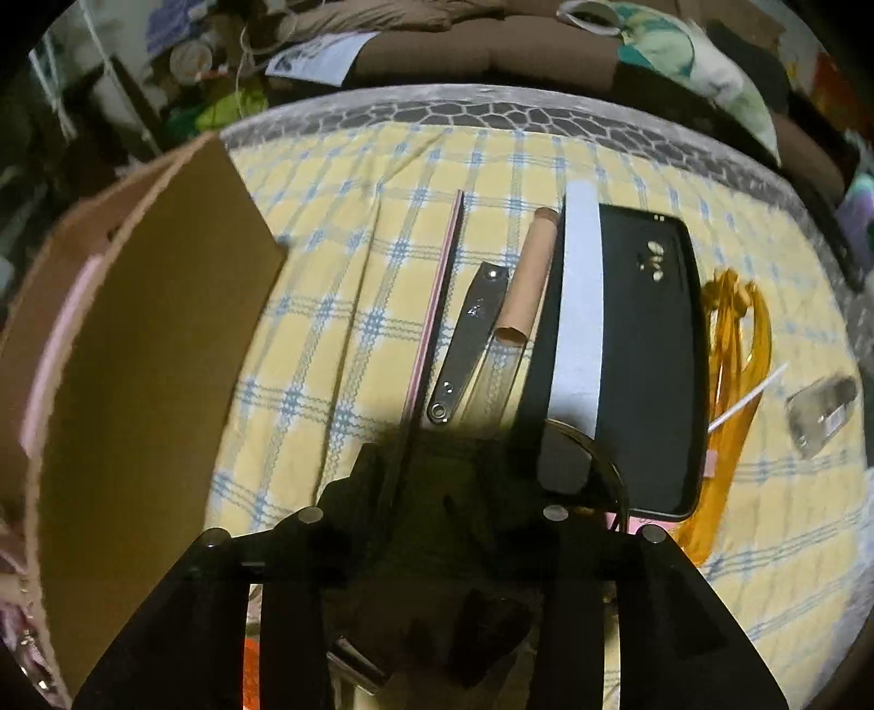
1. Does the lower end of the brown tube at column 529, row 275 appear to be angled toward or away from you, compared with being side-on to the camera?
Toward me.
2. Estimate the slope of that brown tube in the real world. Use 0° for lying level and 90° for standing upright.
2 deg.
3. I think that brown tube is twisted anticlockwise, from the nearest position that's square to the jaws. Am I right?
No.
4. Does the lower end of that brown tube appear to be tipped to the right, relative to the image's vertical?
No.
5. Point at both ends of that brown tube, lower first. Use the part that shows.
column 507, row 343 and column 549, row 208
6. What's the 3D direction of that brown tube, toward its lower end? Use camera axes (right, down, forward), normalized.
(-0.38, 0.85, -0.35)
